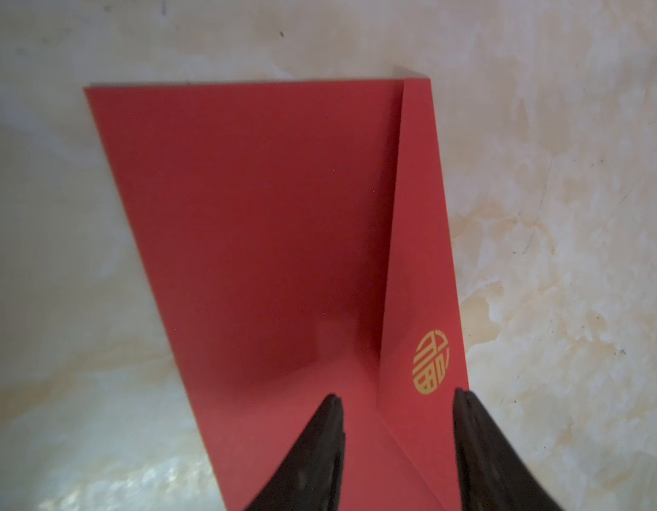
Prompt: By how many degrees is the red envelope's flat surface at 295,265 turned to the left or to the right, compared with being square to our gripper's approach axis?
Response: 28° to the right

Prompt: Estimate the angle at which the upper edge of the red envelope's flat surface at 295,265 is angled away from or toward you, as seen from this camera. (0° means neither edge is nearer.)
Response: 9° toward me

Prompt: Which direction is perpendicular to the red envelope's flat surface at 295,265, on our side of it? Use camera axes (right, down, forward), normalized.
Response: [0.21, 0.12, -0.97]

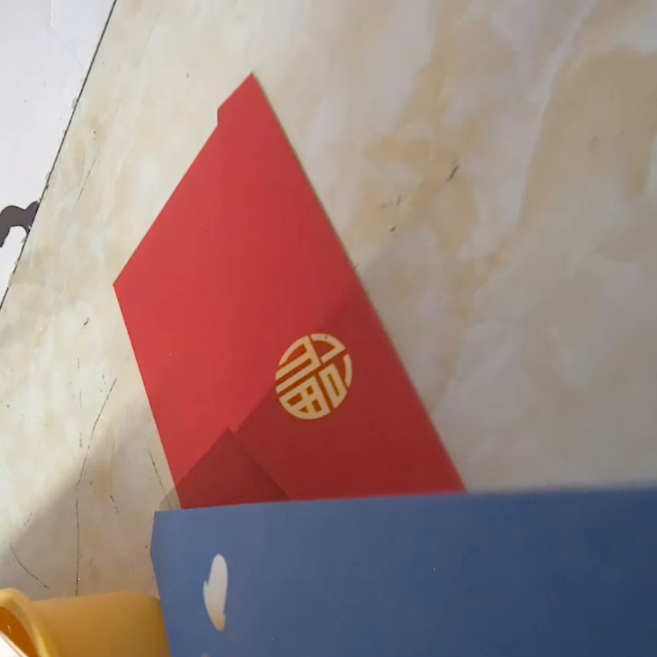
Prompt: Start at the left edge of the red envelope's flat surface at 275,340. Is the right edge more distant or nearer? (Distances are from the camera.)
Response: Nearer

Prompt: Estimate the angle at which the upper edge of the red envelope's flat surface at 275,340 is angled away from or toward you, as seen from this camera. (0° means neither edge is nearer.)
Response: 11° away from me

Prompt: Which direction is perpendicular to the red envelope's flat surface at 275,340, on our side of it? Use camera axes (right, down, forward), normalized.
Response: [-0.58, -0.17, -0.80]

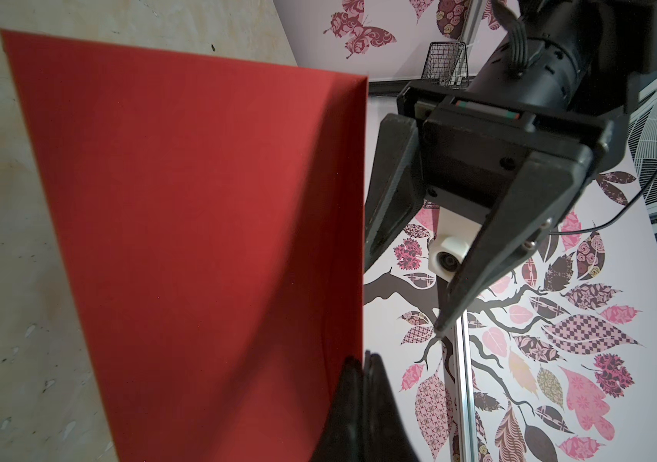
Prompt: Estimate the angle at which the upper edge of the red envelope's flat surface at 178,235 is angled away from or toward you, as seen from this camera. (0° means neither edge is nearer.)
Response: 27° toward me

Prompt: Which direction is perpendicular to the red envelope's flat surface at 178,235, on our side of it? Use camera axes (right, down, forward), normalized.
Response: [0.11, 0.42, -0.90]

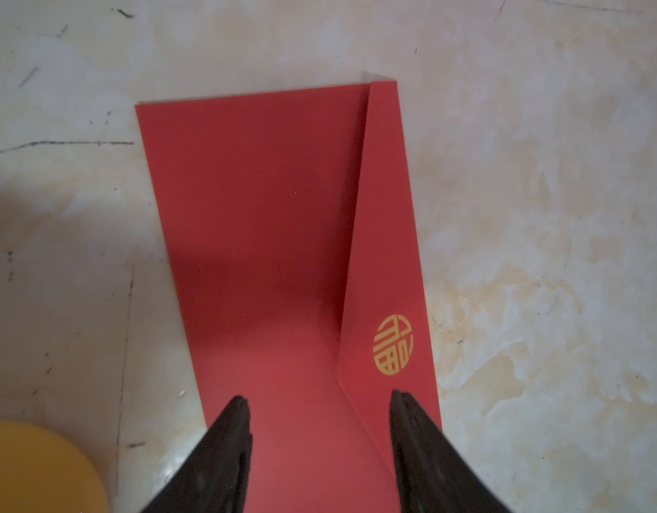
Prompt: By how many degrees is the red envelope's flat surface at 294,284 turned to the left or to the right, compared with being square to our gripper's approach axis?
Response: 16° to the right

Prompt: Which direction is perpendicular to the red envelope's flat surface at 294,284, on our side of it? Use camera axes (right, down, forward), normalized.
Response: [0.27, 0.09, -0.96]

